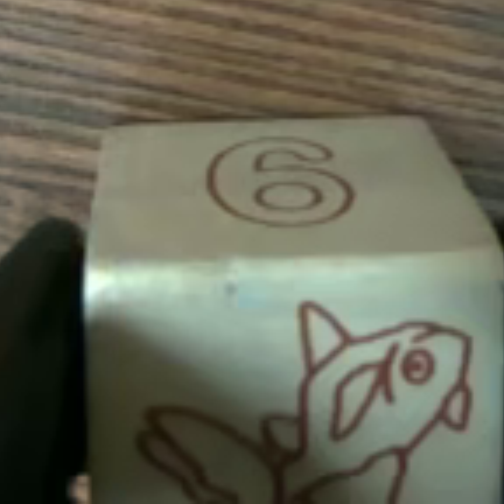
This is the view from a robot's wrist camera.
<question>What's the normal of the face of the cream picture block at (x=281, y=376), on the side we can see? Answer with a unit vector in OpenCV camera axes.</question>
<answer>x=0.04, y=0.40, z=-0.92</answer>
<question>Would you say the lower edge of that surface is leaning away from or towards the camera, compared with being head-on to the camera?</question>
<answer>away</answer>
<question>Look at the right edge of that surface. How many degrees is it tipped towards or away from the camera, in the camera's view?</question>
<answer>away by 4 degrees</answer>
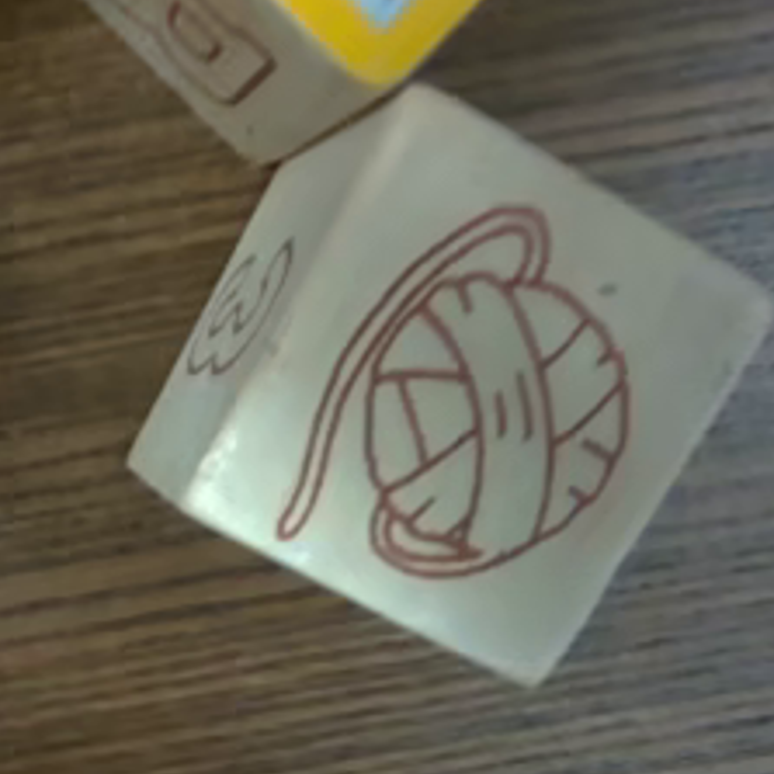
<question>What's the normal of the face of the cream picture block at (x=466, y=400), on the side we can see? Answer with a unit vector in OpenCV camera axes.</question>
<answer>x=0.35, y=0.04, z=-0.94</answer>
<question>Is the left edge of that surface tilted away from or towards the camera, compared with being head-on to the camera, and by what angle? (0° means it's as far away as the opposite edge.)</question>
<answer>towards by 24 degrees</answer>
